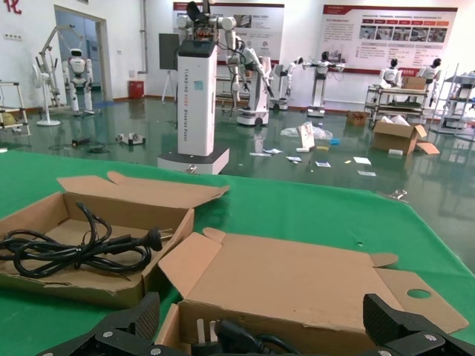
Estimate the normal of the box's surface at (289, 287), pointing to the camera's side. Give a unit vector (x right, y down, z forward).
x=0.09, y=-0.99, z=-0.15
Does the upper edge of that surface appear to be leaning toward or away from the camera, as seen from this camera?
away
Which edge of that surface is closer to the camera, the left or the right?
left
